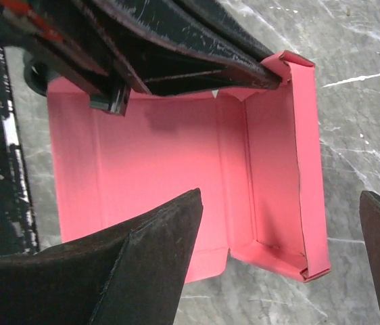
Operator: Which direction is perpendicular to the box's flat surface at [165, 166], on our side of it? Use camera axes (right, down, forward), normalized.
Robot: (0.15, 0.00, -0.99)
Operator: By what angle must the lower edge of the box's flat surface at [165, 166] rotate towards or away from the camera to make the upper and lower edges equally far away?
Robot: Turn it 1 degree towards the camera.
